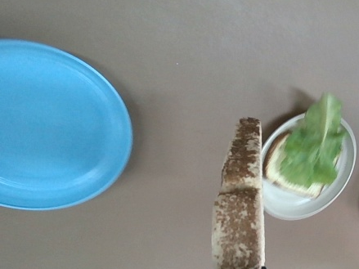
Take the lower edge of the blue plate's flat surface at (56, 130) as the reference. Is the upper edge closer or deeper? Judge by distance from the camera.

Closer

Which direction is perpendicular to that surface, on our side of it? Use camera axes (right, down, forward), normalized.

x=0.15, y=0.32, z=-0.93

